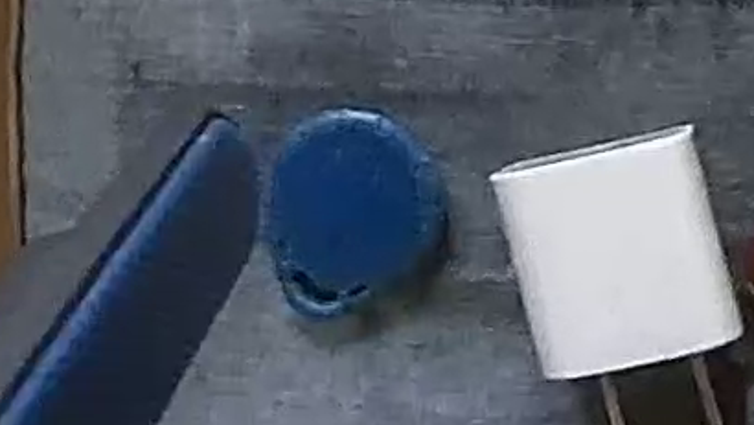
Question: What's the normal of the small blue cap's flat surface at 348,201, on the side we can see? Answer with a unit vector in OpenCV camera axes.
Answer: x=-0.28, y=0.04, z=-0.96

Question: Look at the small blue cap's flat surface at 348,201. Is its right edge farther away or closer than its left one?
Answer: closer

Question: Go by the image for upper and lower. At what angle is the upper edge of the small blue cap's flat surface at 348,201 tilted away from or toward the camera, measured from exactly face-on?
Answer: 2 degrees toward

